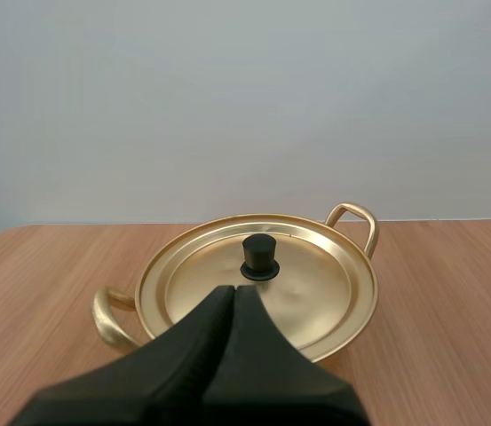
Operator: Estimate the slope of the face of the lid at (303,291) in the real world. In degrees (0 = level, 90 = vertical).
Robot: 5°
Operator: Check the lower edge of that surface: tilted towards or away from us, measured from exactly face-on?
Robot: towards us
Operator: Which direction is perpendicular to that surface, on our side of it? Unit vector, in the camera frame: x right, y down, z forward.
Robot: x=-0.03, y=-0.91, z=-0.41
